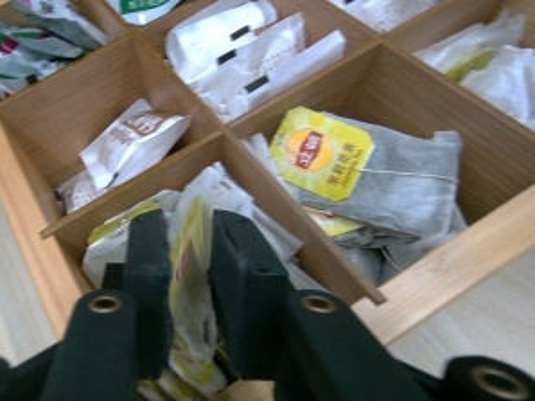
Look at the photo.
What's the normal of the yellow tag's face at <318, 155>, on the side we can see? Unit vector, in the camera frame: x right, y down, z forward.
[0.11, -0.21, -0.97]

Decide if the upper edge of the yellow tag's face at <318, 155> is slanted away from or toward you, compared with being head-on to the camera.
away

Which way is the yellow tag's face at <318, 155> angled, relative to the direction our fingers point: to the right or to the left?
left

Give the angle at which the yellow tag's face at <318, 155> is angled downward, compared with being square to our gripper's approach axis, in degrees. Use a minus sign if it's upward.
-28

